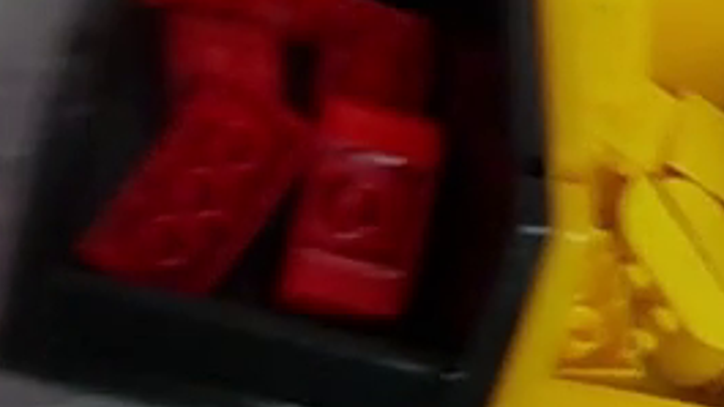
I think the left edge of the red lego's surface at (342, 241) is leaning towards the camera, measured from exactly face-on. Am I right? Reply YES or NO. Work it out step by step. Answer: Normal (right, down, forward): x=0.34, y=-0.22, z=-0.91
Result: YES
